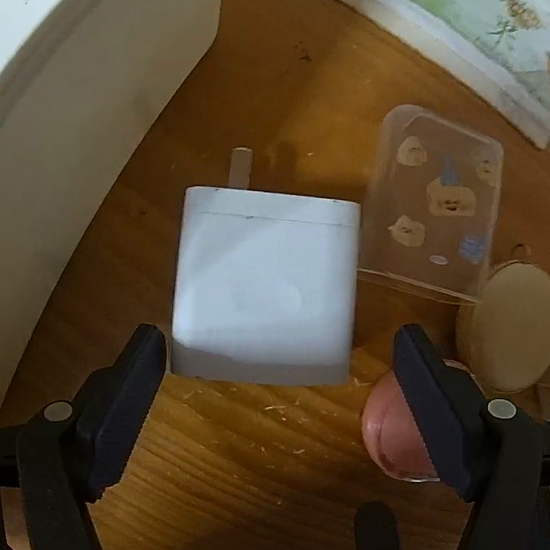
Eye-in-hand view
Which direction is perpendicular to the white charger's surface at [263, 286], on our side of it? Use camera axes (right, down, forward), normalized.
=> x=0.08, y=0.01, z=-1.00
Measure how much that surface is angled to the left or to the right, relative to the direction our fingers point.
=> Right by 4 degrees.
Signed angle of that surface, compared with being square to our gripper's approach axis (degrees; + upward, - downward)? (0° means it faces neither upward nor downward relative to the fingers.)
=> 21
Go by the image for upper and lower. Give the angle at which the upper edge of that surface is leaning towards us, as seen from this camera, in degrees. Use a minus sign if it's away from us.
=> 2
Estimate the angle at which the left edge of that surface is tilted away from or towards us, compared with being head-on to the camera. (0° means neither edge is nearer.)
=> Towards by 3 degrees.
